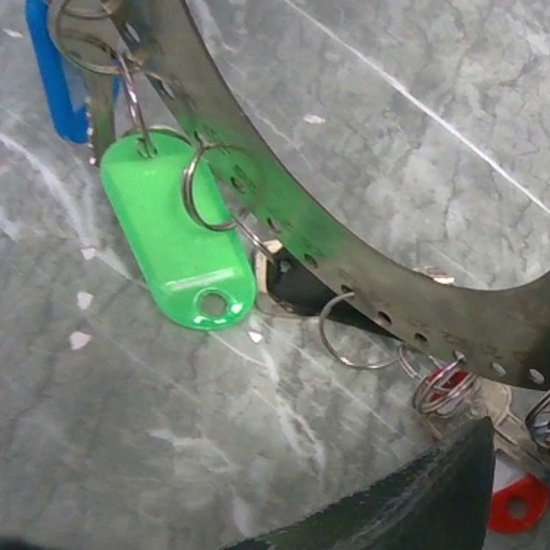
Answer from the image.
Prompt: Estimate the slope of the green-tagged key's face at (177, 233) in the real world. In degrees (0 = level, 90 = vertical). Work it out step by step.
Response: Normal (right, down, forward): x=-0.04, y=-0.04, z=-1.00
Up: x=-0.02, y=-0.55, z=-0.84
Result: 31°

